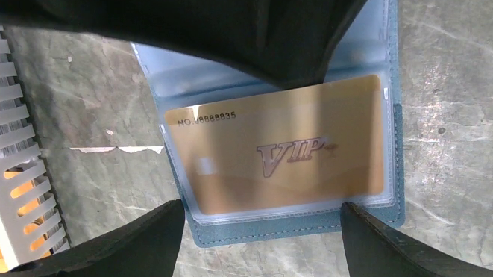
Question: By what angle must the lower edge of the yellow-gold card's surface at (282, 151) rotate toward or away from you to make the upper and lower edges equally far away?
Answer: turn it 23° toward me

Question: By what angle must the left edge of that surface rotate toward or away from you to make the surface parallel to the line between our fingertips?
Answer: turn it 3° toward me

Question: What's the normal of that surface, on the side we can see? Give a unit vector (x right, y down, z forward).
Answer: [-0.14, 0.35, -0.93]

